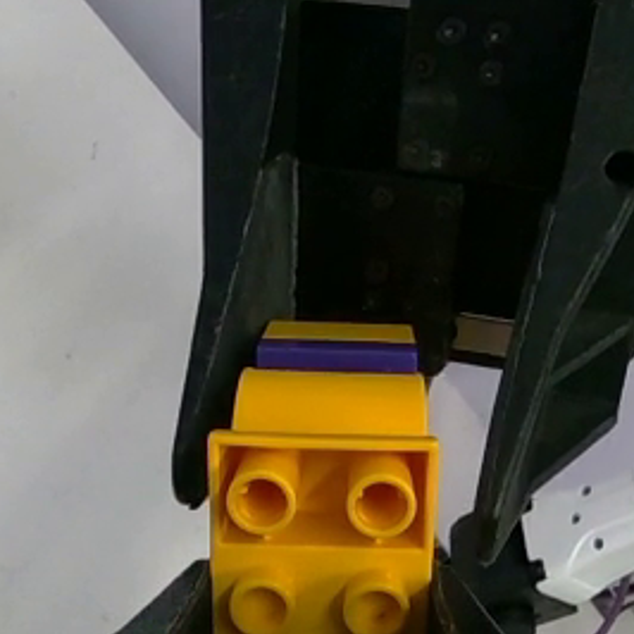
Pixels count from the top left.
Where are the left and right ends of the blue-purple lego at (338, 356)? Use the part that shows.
(258, 353) and (418, 360)

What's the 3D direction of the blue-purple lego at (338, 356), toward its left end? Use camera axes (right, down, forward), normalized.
[-1.00, -0.04, 0.08]

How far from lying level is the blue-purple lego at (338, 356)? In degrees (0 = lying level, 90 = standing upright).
47 deg.

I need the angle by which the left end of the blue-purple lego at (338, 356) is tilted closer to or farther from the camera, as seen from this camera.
Farther by 3 deg.

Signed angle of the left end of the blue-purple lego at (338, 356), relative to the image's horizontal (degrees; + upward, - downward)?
2

